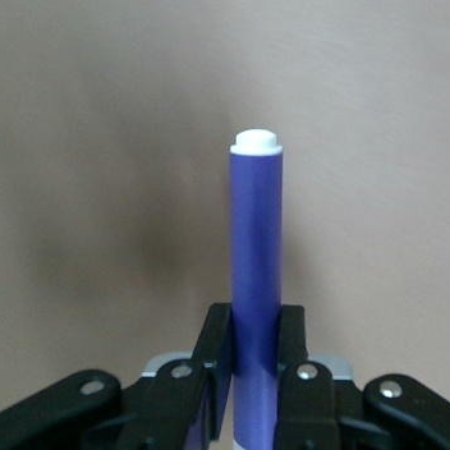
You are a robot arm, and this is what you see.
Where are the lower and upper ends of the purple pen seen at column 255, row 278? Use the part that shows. column 255, row 449 and column 255, row 129
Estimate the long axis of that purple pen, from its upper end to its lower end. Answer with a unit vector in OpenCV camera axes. x=0.01, y=0.96, z=0.26
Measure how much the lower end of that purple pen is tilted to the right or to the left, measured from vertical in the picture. 0 degrees
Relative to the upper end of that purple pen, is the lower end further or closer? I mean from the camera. Further
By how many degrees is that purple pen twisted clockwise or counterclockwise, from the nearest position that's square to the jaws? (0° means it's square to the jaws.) Clockwise by 2 degrees
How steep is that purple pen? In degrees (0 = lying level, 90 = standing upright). 1 degree
